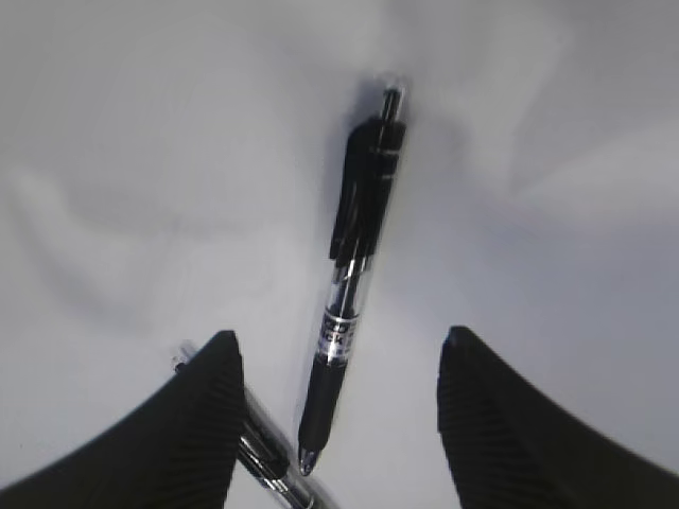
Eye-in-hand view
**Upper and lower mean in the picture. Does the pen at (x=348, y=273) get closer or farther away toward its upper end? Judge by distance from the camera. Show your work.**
Ends: upper (x=388, y=84); lower (x=307, y=475)
Axis, lower to upper (right, down, forward): x=0.18, y=-0.90, z=-0.41
Result: Closer.

